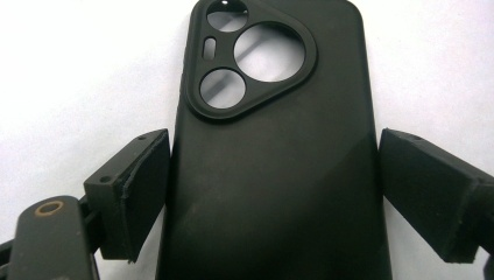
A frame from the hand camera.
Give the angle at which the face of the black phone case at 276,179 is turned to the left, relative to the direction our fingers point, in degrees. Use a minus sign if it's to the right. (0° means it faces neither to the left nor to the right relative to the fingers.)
1
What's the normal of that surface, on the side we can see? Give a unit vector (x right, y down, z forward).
[-0.02, -0.25, -0.97]
